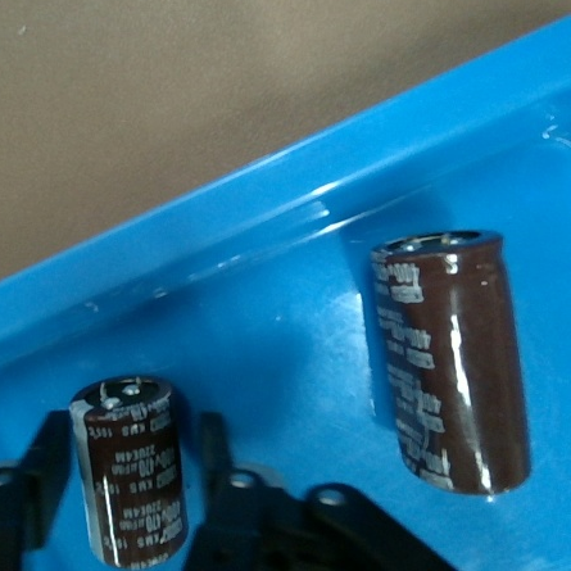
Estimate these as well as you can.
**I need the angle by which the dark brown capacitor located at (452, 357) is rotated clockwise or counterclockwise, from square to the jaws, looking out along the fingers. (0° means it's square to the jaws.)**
12° counterclockwise

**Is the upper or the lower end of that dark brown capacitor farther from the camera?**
the lower end

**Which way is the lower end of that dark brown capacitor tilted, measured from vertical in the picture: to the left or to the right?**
to the right

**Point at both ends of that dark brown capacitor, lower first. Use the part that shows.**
(473, 493) and (432, 233)

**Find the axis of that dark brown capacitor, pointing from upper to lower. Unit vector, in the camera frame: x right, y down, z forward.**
[0.19, 0.96, 0.21]

